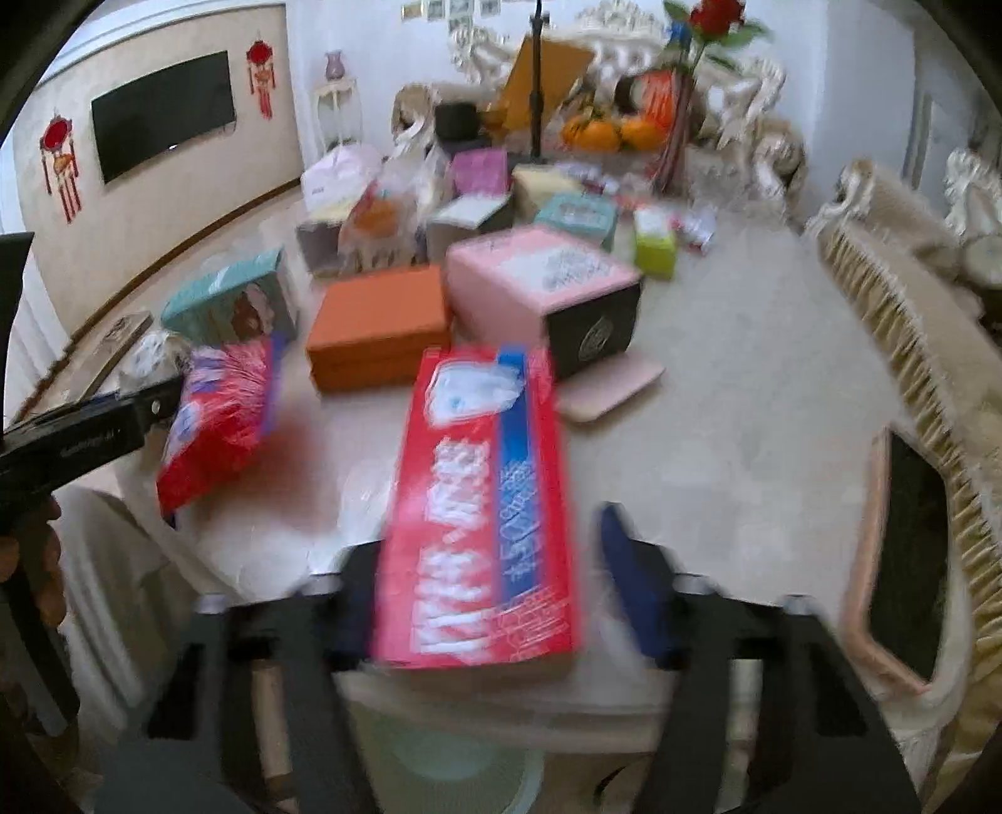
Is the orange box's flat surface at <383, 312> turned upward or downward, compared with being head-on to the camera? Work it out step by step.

Normal (right, down, forward): (-0.02, -0.68, -0.73)
Result: Up.

